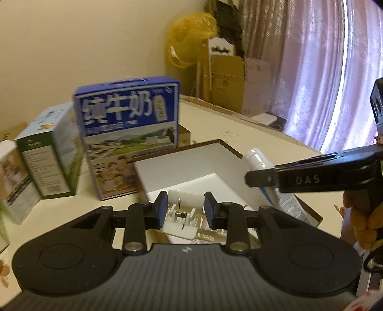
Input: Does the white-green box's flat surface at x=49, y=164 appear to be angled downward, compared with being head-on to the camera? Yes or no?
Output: Yes.
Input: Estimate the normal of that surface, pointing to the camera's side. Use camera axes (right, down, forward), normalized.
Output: (0.39, 0.50, -0.77)
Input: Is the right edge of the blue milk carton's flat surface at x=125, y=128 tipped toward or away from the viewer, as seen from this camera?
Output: Away.
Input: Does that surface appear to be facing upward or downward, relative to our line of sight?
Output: Down.
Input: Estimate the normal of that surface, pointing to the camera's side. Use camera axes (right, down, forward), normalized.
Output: (0.46, 0.48, -0.75)
